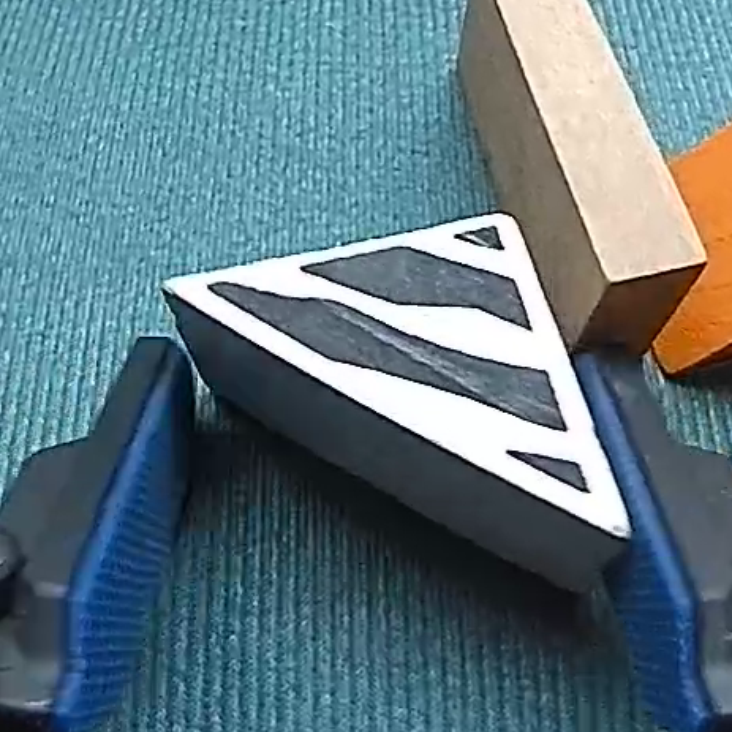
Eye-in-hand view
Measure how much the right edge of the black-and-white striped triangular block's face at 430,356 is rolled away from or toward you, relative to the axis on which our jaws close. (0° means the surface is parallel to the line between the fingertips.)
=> 2° toward.
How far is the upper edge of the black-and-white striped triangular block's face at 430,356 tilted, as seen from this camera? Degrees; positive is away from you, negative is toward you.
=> 30
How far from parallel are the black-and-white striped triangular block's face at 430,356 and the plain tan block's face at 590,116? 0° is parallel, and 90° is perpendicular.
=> 6°.
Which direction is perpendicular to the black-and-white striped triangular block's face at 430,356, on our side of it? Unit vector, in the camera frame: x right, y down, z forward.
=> (-0.02, -0.50, -0.87)
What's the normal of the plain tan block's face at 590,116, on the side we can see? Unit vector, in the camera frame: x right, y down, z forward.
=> (0.00, -0.41, -0.91)
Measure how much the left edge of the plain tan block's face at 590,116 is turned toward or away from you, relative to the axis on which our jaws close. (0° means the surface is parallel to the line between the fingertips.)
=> 0°.
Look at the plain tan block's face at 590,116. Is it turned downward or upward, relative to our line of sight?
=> Up.
